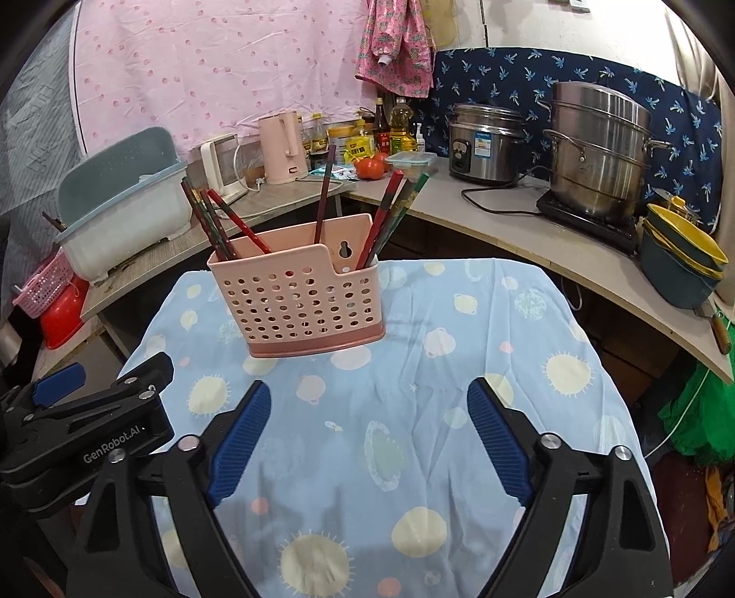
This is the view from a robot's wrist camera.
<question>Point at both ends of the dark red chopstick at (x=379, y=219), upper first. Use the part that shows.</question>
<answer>(x=399, y=170) and (x=358, y=269)</answer>
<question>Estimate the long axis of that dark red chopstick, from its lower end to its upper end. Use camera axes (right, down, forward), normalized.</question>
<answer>[0.28, -0.57, -0.77]</answer>
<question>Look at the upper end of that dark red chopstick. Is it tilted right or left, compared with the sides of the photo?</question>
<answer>Right</answer>
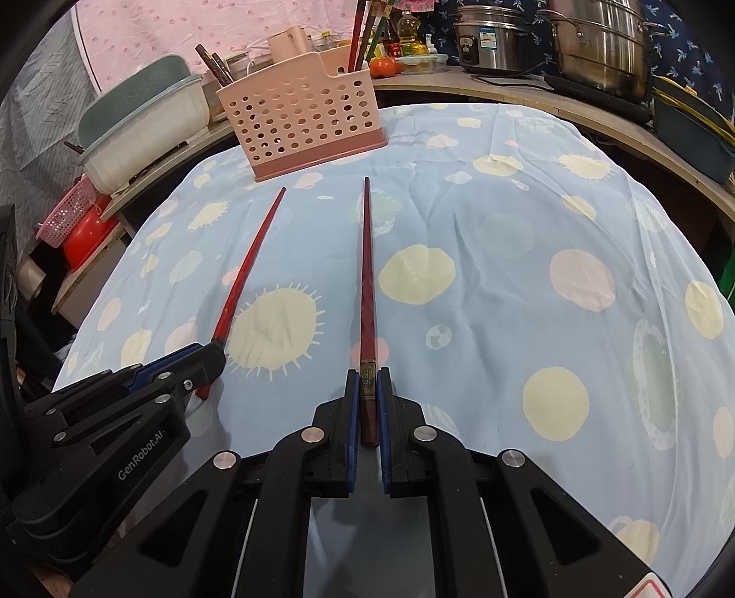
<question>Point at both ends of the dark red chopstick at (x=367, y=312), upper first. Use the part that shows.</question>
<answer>(x=366, y=177) and (x=369, y=447)</answer>
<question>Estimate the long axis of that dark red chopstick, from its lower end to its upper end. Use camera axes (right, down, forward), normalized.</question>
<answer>[-0.01, -0.74, 0.67]</answer>
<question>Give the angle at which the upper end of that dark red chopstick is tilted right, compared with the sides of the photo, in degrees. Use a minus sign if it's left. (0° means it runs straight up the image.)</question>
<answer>-1</answer>
